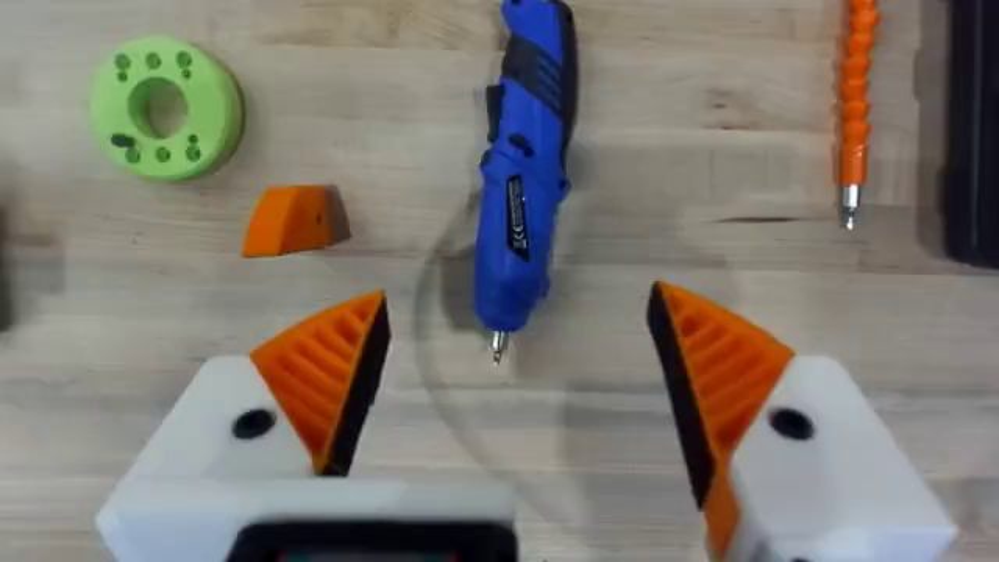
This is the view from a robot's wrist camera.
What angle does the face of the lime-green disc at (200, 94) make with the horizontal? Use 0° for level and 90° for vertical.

0°

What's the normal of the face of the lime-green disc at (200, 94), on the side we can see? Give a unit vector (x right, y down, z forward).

(-0.02, 0.12, -0.99)

